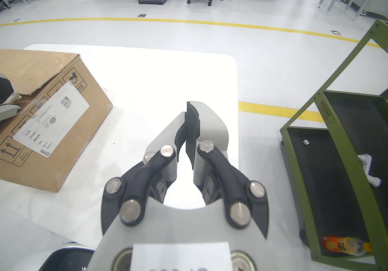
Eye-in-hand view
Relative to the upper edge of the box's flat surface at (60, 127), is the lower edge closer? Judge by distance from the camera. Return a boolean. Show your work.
Normal (right, down, forward): [0.98, 0.19, -0.11]
Result: False

